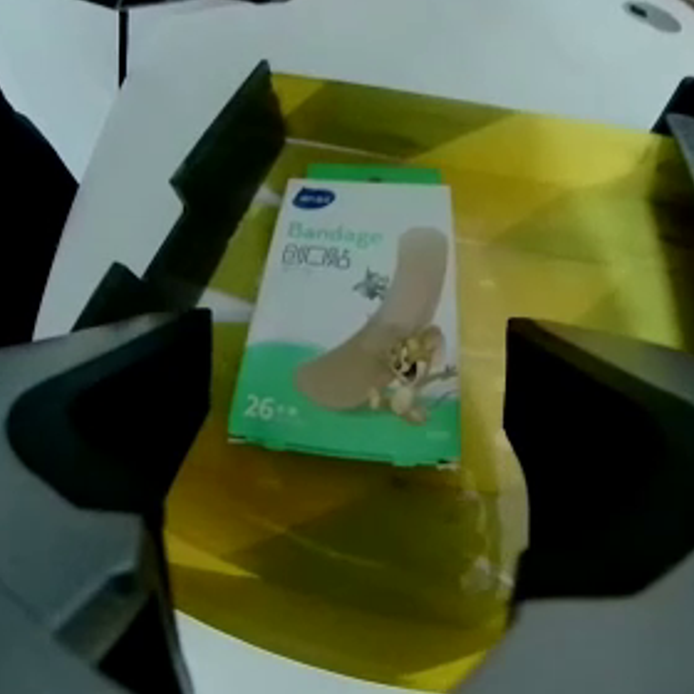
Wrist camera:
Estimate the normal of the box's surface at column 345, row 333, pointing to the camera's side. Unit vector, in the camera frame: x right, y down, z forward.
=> [-0.05, -0.20, -0.98]
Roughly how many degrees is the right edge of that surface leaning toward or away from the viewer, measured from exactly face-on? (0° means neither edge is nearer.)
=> 3 degrees toward the viewer
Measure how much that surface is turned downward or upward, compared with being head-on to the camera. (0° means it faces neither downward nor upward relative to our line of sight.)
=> 14 degrees upward
